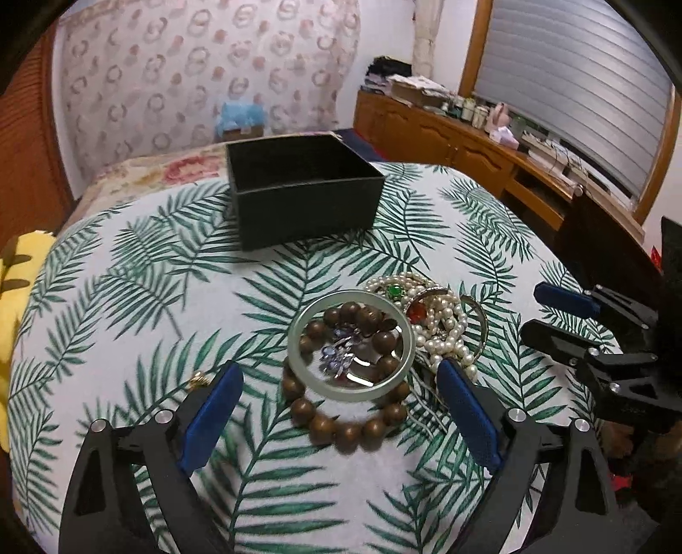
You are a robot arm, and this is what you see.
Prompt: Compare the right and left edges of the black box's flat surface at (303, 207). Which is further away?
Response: The right edge

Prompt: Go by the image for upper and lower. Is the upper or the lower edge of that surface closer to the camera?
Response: The upper edge

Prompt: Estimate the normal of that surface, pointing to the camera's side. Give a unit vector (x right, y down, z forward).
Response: (0.41, 0.71, -0.57)

